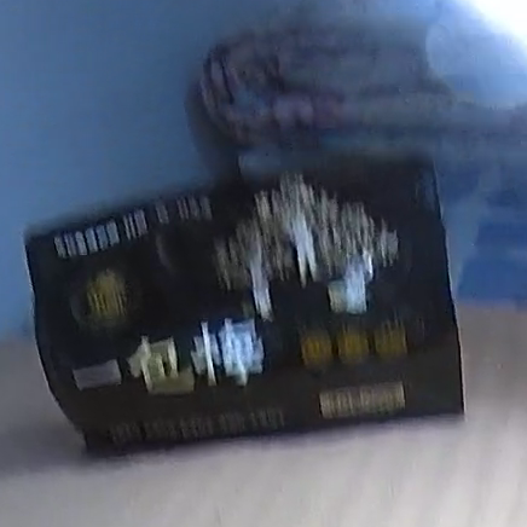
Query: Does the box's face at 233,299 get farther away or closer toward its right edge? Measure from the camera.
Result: Closer
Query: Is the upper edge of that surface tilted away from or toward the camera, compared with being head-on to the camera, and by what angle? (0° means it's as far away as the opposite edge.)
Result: 1 degree away from the camera
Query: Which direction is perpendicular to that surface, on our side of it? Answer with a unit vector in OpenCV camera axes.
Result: [-0.18, -0.07, -0.98]
